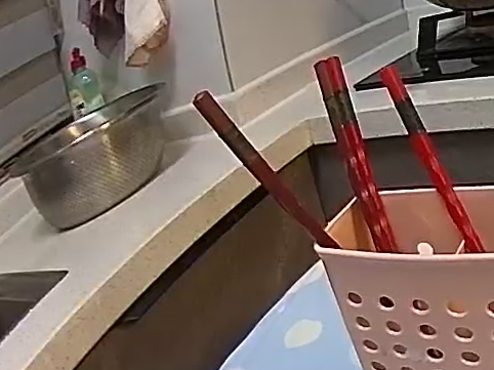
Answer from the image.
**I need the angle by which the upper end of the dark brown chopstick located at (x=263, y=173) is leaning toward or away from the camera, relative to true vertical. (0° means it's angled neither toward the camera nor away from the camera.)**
Toward by 3°.

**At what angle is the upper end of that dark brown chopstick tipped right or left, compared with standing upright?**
Left by 24°.

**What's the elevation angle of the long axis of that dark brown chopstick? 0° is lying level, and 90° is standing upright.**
66°.

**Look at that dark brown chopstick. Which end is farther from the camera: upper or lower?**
Lower.

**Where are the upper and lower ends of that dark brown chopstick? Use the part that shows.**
(x=197, y=93) and (x=334, y=250)

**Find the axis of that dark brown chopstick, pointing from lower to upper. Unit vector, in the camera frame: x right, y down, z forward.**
(-0.68, -0.67, -0.30)

